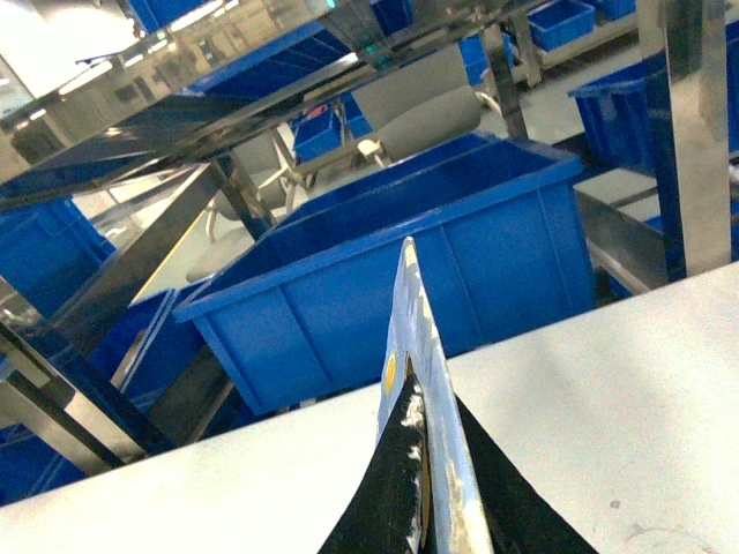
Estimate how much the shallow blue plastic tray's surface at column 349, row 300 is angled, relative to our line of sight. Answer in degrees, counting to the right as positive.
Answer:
-8
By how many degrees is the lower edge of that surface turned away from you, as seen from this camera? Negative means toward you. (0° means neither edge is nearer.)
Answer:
27
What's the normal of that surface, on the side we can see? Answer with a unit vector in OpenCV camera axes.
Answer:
[-0.08, 0.41, -0.91]
